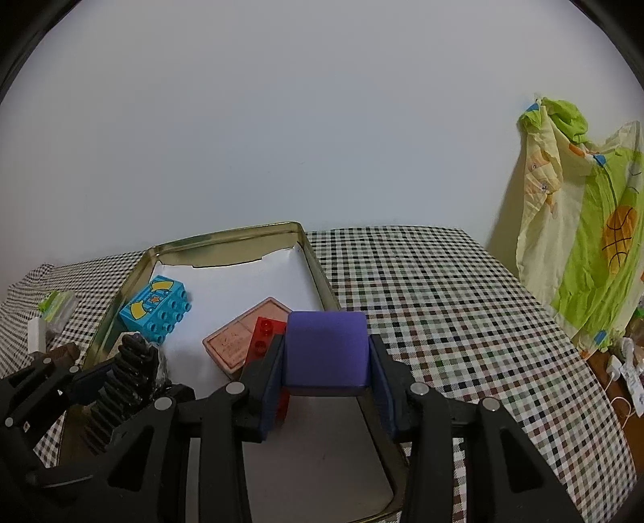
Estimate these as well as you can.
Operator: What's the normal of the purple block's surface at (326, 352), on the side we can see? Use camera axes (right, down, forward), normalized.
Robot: [-0.02, -0.65, -0.76]
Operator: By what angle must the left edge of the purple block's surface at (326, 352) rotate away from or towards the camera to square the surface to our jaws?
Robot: Turn it 1° towards the camera
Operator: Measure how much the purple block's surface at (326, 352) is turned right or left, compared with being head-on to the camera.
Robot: 0°
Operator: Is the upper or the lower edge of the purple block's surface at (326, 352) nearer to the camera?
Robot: The lower edge
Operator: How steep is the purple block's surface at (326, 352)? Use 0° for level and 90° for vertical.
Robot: 18°
